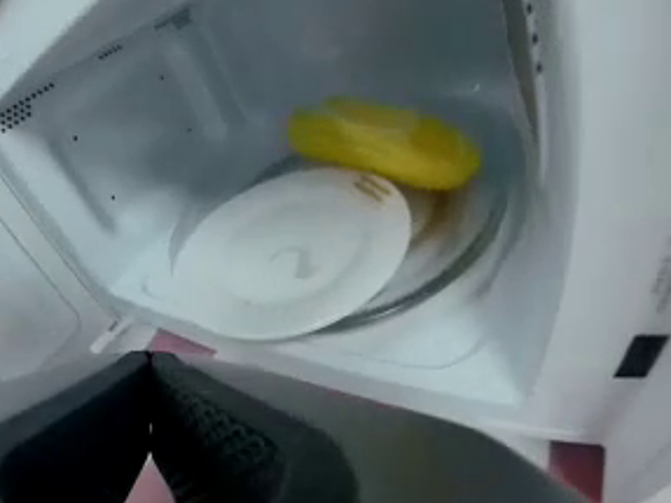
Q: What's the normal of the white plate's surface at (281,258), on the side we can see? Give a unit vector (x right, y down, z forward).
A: [-0.26, -0.65, -0.72]
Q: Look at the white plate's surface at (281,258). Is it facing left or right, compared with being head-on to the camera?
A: left
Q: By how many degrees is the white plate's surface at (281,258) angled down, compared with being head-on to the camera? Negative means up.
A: -43
